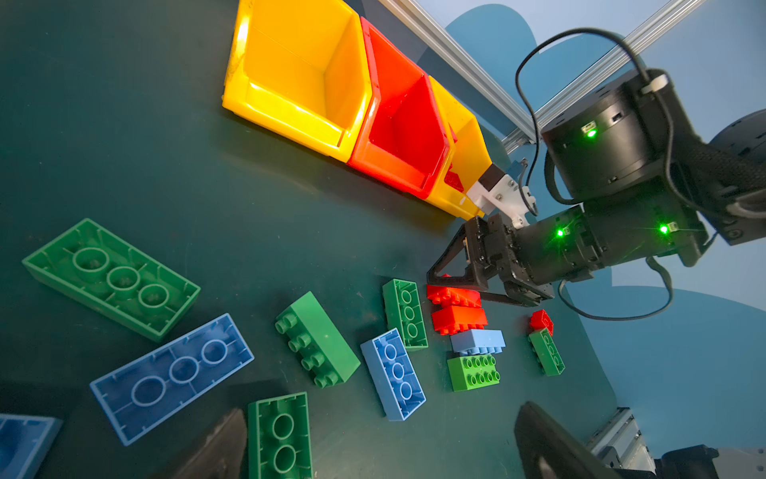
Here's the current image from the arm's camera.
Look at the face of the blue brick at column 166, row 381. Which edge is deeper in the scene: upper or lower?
the upper edge
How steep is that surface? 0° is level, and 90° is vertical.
8°
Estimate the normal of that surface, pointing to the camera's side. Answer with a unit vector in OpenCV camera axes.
(0.58, -0.57, -0.58)
